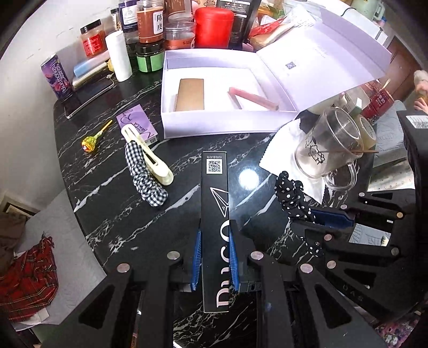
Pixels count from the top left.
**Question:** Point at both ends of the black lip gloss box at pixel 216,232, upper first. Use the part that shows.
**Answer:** 215,151 and 216,312

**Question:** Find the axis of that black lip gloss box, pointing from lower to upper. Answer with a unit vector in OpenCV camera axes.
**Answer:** x=-0.01, y=-0.96, z=0.26

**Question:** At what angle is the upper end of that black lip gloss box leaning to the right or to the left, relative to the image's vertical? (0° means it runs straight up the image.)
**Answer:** 0°

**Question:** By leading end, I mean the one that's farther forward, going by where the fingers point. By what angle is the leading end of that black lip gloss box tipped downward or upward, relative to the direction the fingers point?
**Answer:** 62° up

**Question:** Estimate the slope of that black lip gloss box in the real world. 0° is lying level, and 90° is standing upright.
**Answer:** 8°

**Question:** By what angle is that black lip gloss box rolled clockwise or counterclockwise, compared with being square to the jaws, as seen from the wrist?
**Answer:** 1° CCW

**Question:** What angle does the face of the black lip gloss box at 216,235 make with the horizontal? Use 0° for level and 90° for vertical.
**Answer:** 8°

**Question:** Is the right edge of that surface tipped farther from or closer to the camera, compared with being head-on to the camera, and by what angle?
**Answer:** 5° farther

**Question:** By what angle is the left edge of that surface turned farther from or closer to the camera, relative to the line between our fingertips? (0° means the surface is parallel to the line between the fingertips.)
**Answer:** 3° closer

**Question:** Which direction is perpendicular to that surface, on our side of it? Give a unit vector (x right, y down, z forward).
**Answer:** x=0.07, y=-0.26, z=-0.96

